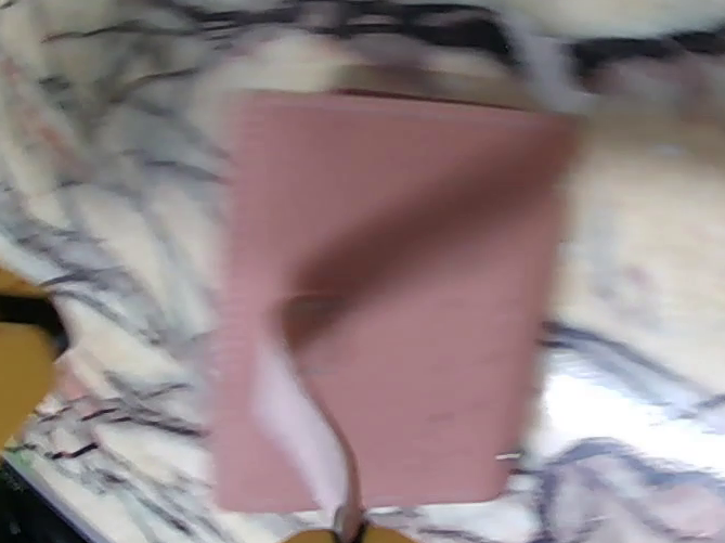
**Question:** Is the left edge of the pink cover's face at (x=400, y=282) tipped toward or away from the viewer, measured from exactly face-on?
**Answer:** Toward

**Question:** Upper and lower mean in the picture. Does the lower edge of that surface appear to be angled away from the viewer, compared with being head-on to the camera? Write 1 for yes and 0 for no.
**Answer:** 1

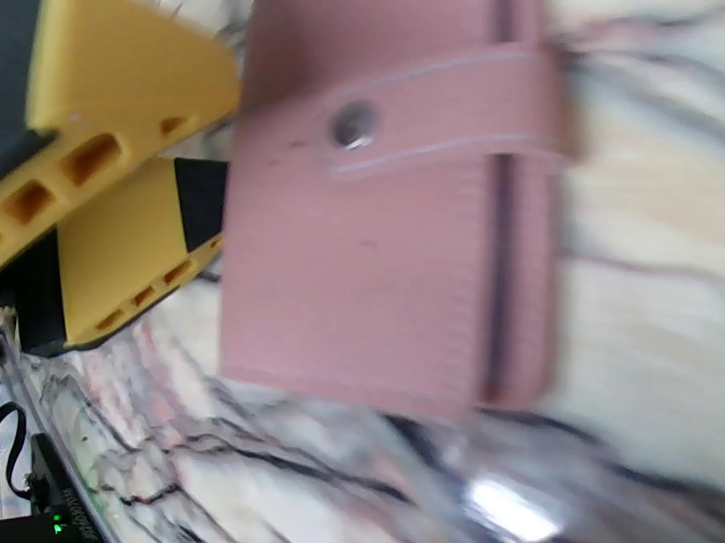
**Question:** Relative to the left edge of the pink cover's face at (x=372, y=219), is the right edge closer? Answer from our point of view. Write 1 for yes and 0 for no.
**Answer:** 1

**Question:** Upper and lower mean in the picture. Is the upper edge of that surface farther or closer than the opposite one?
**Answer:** Farther

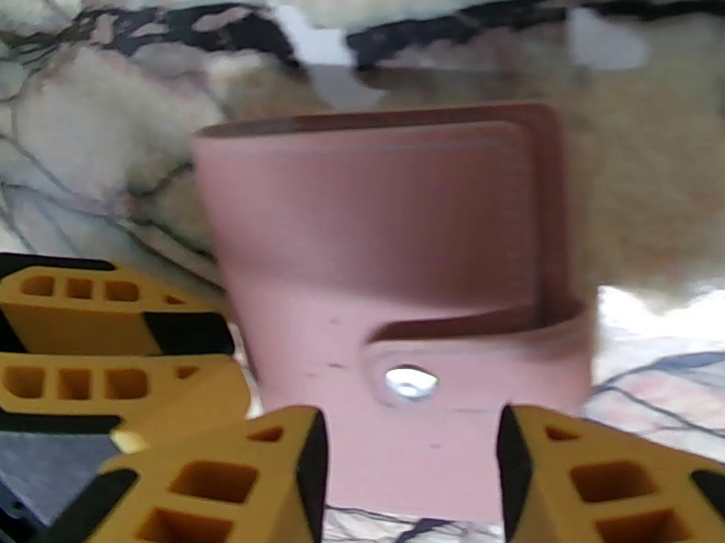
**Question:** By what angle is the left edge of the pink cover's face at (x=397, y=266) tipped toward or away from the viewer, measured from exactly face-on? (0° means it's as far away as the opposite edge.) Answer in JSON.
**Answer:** {"direction": "away", "degrees": 19}

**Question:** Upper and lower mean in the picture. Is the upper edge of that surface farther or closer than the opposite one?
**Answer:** Closer

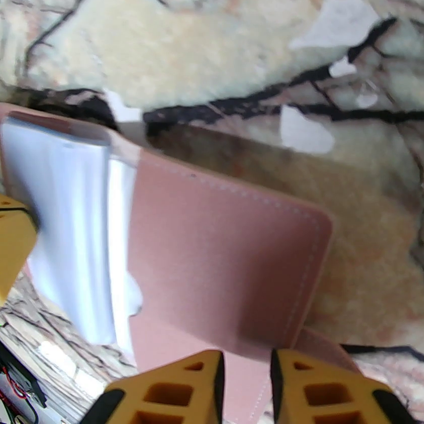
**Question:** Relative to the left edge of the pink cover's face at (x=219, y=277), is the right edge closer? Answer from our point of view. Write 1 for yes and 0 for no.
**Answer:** 1

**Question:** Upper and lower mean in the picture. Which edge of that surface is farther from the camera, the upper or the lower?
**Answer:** The lower edge

